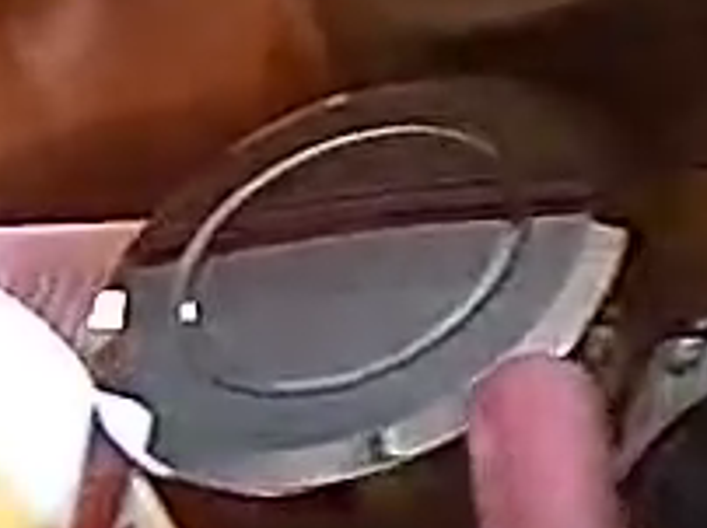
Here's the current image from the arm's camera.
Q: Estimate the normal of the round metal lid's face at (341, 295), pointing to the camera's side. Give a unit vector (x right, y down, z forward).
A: x=-0.33, y=-0.74, z=-0.59
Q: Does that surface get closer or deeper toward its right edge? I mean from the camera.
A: closer
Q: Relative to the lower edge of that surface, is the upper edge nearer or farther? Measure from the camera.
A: farther
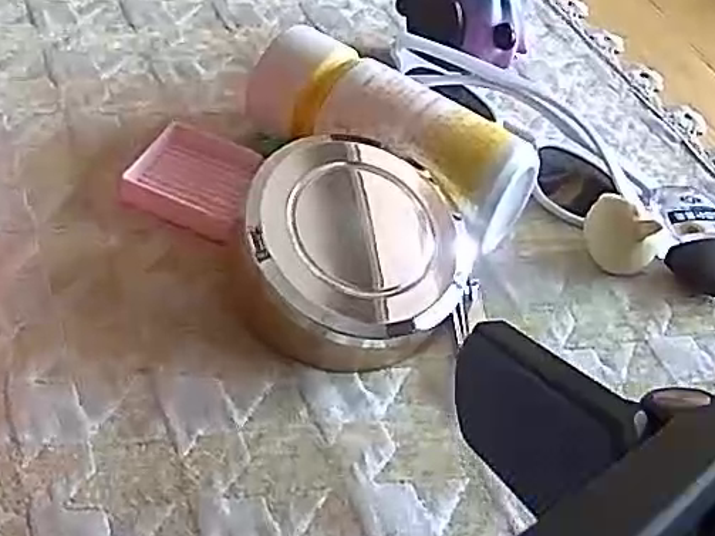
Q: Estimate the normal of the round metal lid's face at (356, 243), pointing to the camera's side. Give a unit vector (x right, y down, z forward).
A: x=0.32, y=-0.49, z=-0.81
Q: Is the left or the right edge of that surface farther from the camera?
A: right
